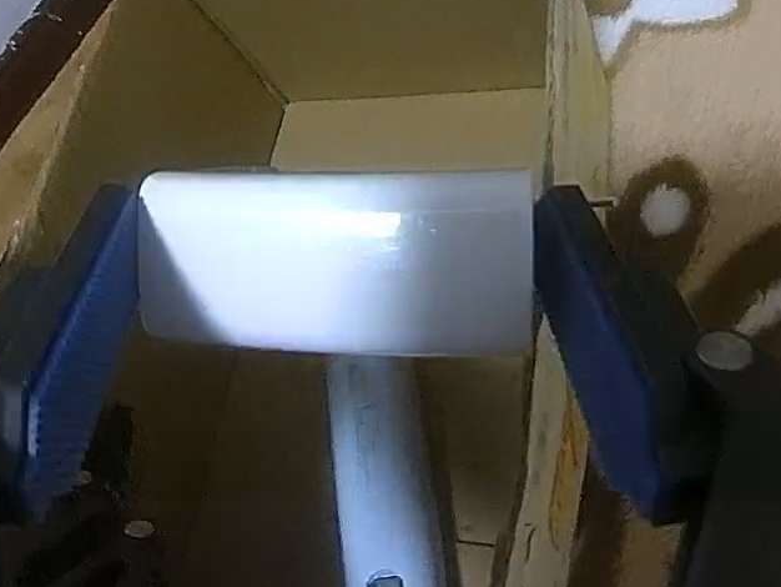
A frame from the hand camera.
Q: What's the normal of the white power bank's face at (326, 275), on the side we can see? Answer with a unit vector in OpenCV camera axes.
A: (-0.15, 0.33, -0.93)
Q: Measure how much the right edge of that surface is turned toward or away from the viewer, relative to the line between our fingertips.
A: 13° toward.
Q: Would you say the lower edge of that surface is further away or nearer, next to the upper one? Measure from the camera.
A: Further away.
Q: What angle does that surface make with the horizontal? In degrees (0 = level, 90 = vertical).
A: 44°.
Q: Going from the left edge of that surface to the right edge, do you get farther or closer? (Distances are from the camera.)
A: Closer.
